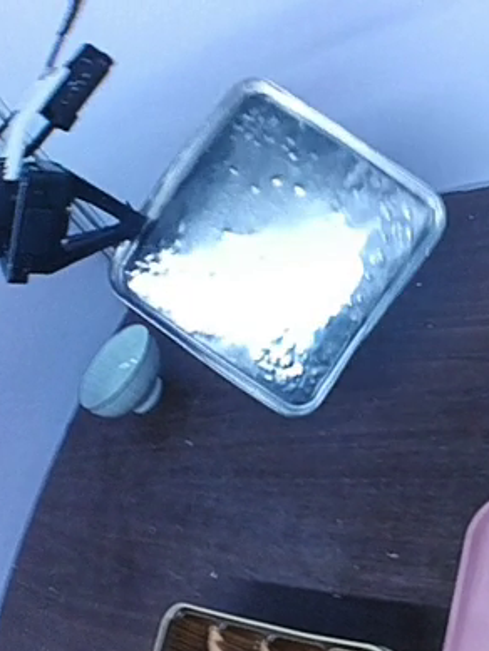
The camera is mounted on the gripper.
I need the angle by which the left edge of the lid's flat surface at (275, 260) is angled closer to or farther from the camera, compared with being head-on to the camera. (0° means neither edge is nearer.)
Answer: 6 deg farther
